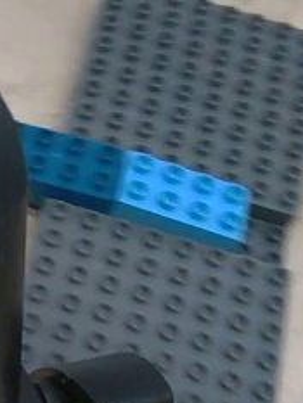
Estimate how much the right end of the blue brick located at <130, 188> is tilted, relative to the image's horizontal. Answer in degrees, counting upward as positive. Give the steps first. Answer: Ends: right <252, 223>; left <13, 154>
Result: -16
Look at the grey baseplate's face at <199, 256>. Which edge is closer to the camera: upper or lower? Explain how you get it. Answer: Normal (right, down, forward): [0.31, -0.58, -0.76]
Result: lower
